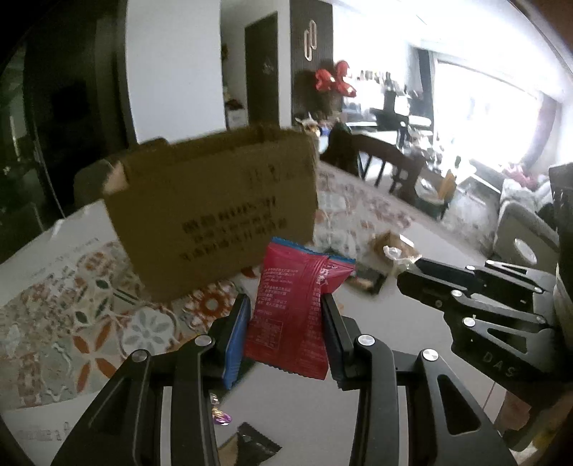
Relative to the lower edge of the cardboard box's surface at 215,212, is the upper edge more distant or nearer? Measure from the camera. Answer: Nearer.
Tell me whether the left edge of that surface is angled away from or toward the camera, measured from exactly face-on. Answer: Toward.
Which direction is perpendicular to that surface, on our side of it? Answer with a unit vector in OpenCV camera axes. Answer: x=0.51, y=0.53, z=-0.68
